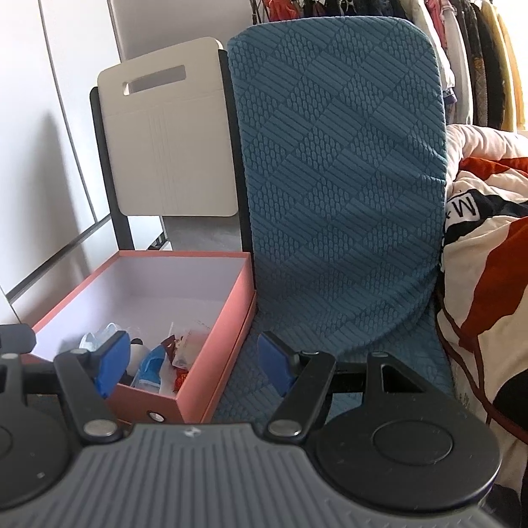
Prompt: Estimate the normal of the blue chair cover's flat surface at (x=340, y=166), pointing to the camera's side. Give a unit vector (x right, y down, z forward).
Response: (-0.20, 0.39, -0.90)

